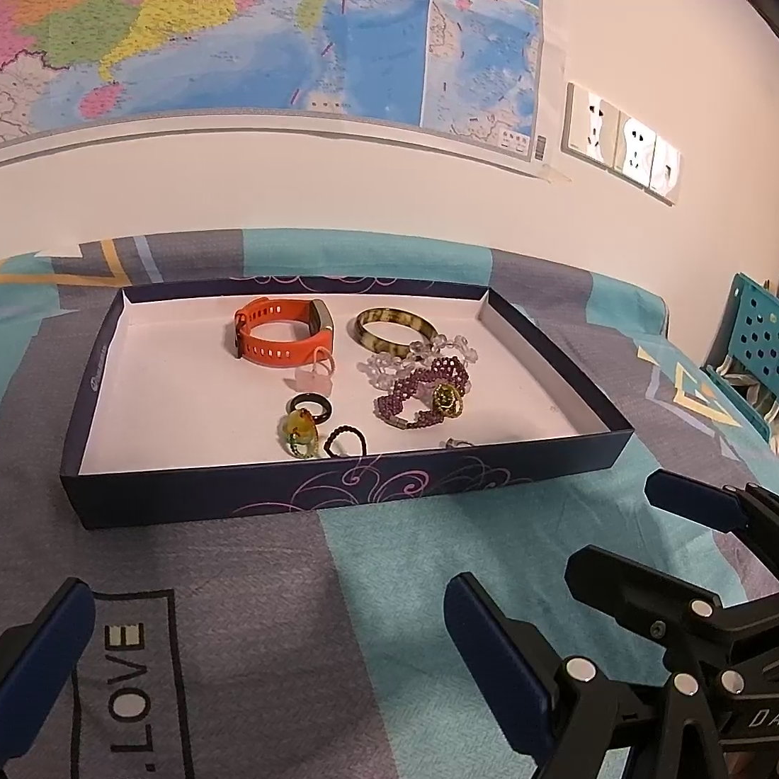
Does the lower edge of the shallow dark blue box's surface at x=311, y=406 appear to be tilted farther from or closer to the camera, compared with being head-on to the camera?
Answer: closer
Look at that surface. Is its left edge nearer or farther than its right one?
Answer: nearer
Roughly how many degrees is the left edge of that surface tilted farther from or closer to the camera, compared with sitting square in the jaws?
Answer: 1 degree closer
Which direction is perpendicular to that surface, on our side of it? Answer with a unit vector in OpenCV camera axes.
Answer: [0.21, -0.80, -0.56]
